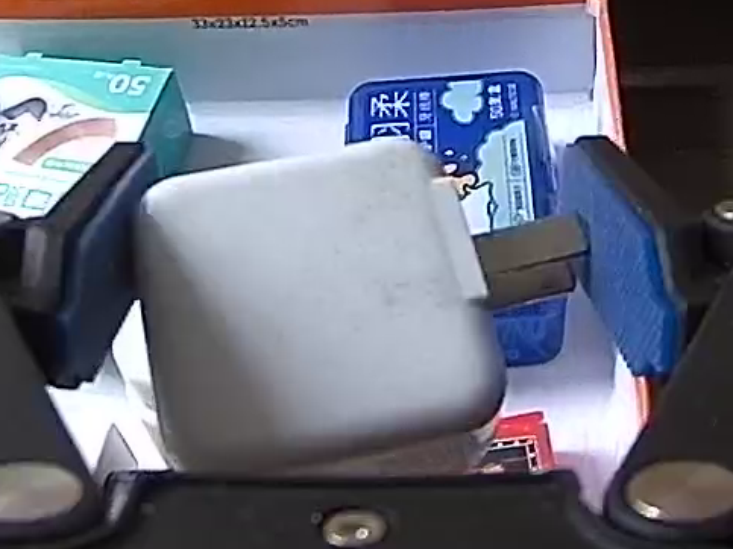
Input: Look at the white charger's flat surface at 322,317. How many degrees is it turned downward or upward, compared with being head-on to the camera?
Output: 19° up
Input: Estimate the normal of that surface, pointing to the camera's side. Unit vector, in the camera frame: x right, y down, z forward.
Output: (0.01, -0.36, -0.93)
